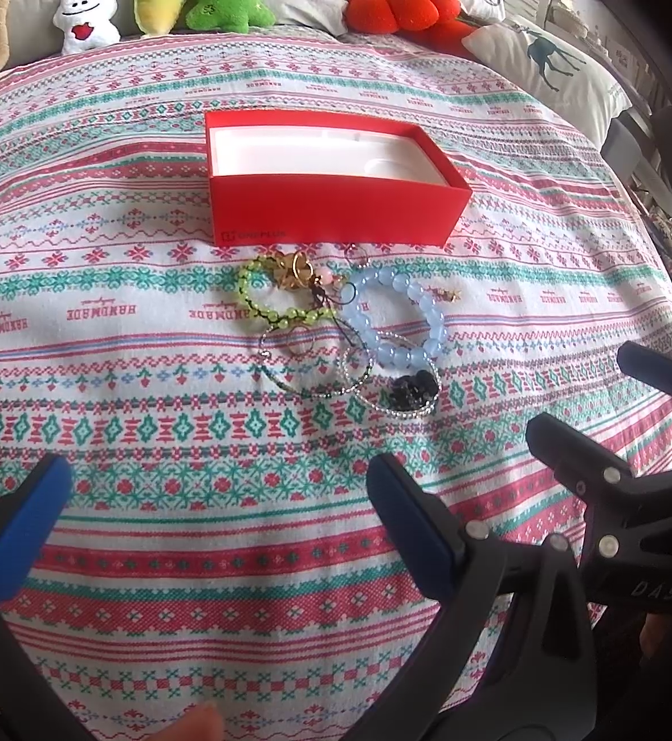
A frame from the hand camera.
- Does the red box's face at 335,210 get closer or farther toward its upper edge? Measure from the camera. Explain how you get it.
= Normal (right, down, forward): [0.18, 0.92, -0.35]
Result: closer
